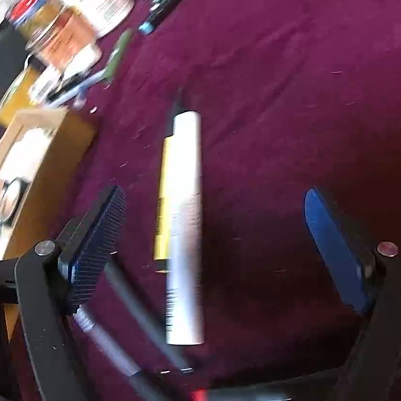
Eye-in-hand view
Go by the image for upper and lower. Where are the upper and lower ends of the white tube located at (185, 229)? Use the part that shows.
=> (187, 111) and (186, 344)
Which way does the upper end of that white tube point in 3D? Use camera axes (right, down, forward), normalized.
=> [-0.01, -0.91, 0.41]
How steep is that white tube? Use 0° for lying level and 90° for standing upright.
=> 1 degree
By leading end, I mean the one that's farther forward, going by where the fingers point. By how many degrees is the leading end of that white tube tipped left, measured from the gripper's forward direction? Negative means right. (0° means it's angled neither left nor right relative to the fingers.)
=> 3
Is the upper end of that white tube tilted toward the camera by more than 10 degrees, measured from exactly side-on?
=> nope
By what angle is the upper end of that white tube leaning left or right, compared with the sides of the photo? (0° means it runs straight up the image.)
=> 0 degrees
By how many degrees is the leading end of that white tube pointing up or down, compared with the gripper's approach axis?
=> 33 degrees up
